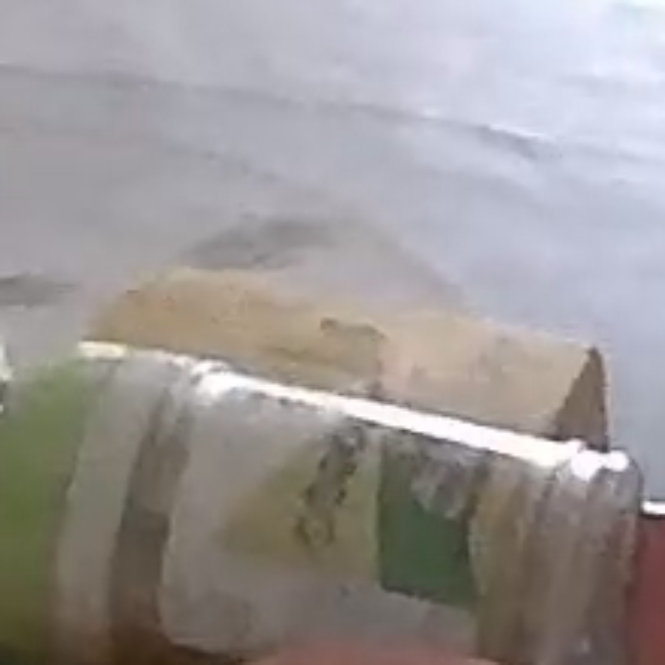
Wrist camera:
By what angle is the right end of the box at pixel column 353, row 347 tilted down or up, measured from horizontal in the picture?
11 degrees down.

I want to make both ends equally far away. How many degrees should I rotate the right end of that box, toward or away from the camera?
Turn it 18 degrees away from the camera.

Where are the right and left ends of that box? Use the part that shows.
column 616, row 403 and column 90, row 298

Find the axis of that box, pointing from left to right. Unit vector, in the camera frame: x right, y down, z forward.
[0.93, 0.17, -0.32]

